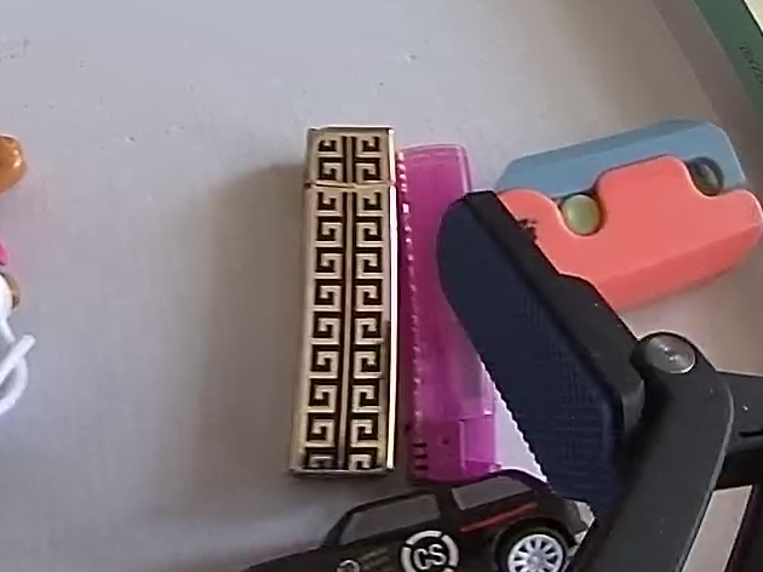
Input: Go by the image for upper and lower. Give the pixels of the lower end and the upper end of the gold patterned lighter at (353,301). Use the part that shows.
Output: (343,476) and (354,124)
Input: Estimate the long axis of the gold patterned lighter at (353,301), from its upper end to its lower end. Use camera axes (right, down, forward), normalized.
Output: (0.02, 0.96, -0.29)
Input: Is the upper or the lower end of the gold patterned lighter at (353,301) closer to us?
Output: Lower
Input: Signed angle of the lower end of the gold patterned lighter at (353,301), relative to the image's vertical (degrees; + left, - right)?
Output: 2
